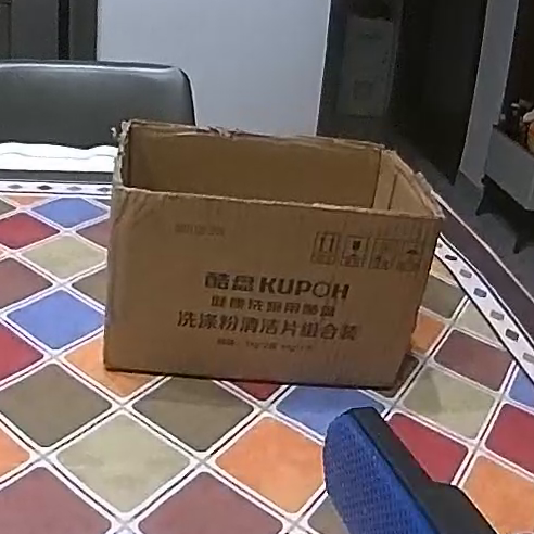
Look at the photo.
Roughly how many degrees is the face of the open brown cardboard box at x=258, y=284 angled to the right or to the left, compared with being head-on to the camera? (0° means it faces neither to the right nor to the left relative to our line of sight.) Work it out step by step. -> Normal (right, down, forward): (0.10, 0.50, -0.86)
Result: Right by 6 degrees
